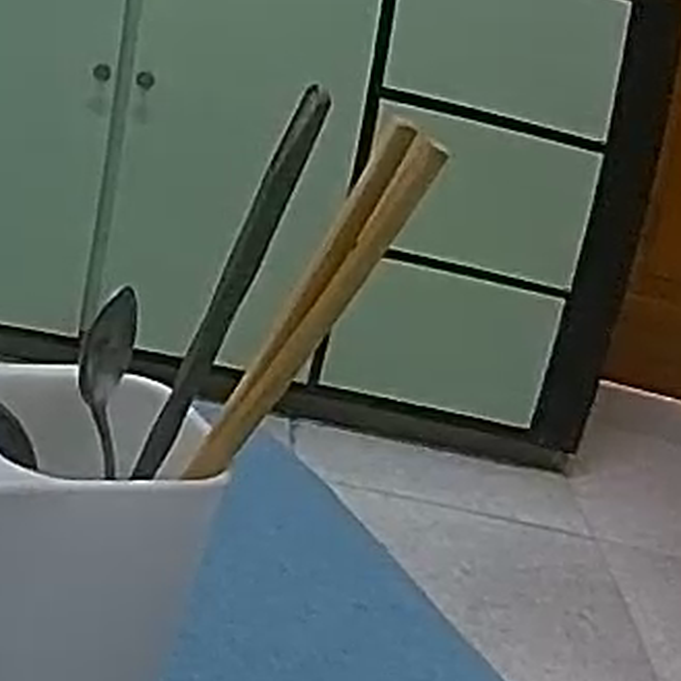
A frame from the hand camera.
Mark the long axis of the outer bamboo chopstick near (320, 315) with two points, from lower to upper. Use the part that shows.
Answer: (193, 480) and (440, 145)
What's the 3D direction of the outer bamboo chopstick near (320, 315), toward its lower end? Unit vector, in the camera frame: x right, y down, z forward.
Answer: (-0.58, 0.73, 0.35)
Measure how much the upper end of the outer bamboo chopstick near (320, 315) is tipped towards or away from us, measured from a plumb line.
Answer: towards us by 4 degrees
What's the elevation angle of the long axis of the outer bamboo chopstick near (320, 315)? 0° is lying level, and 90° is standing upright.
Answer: 68 degrees
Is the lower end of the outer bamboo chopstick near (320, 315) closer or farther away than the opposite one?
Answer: farther away
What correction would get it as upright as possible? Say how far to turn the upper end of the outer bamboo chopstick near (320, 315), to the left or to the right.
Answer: turn it to the left by 22 degrees
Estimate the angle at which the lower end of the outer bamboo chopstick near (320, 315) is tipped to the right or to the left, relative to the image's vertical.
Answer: to the left by 36 degrees
